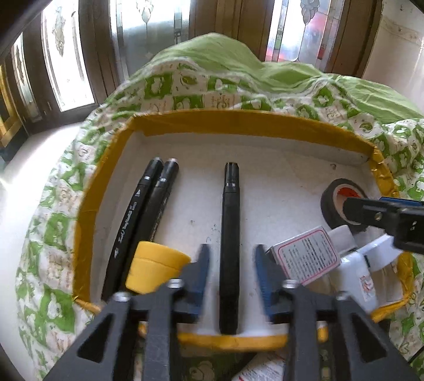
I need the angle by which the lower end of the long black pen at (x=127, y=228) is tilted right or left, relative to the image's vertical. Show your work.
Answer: Ends: lower (x=107, y=301); upper (x=158, y=157)
Result: 20° left
